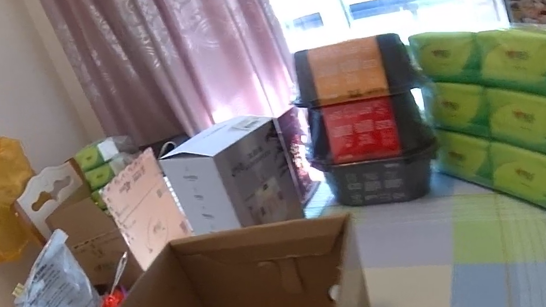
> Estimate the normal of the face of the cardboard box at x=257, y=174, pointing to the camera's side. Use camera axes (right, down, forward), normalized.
(0.74, -0.03, -0.67)
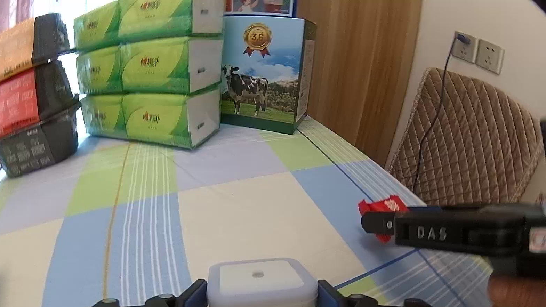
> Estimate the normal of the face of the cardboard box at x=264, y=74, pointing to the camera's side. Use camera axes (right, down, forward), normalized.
(-0.27, 0.40, -0.88)
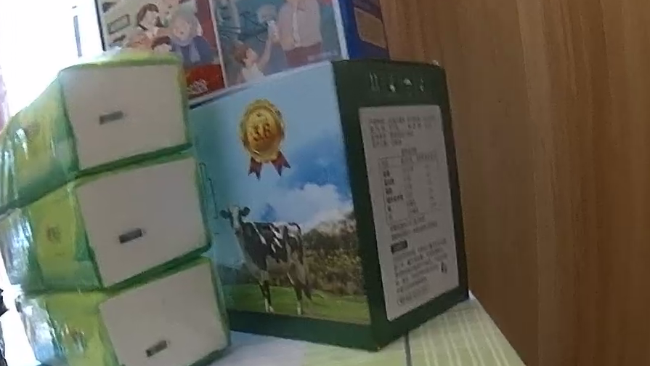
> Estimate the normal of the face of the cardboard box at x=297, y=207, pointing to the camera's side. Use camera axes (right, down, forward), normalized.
(-0.67, 0.15, -0.73)
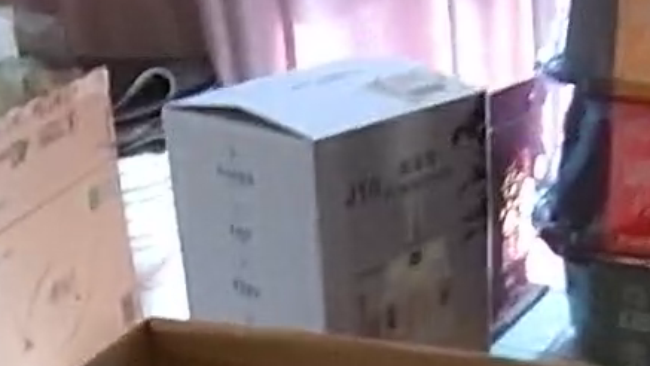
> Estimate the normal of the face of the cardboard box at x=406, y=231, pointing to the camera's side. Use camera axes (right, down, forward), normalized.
(0.67, 0.18, -0.72)
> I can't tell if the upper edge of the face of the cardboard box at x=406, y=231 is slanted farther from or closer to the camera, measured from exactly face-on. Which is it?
closer
